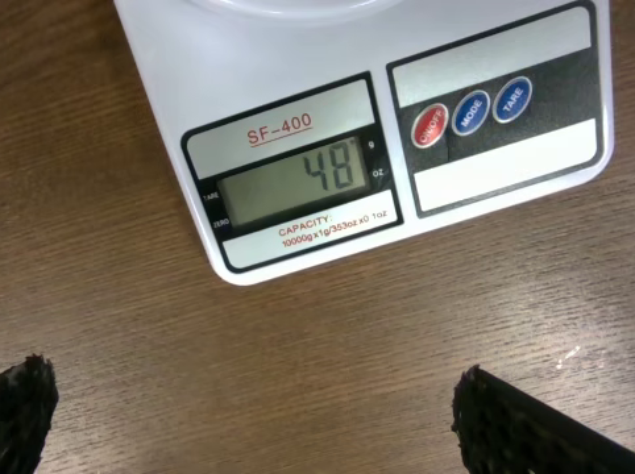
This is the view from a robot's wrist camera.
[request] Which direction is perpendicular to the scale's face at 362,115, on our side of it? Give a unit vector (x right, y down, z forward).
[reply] x=0.13, y=0.31, z=-0.94
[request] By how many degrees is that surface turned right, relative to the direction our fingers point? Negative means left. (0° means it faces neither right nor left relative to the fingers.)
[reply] 1
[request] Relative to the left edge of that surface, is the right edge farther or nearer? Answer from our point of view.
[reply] farther
